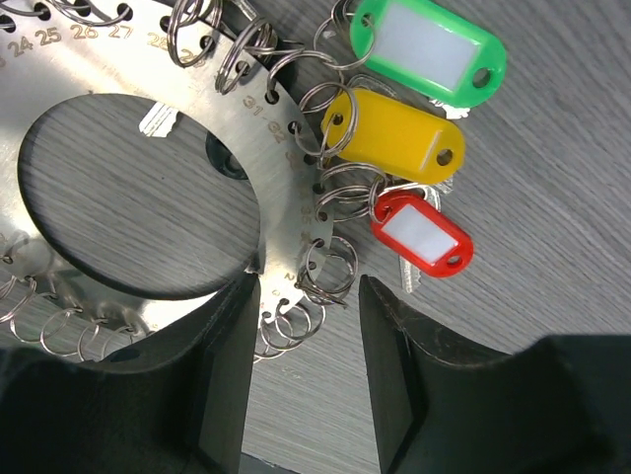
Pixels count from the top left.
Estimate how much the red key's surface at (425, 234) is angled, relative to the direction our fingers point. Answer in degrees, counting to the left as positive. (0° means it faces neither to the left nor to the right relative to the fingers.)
0

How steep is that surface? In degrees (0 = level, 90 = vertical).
1°.

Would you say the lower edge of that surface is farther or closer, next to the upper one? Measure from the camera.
Farther.

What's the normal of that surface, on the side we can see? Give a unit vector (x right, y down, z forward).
[0.01, 0.55, -0.84]

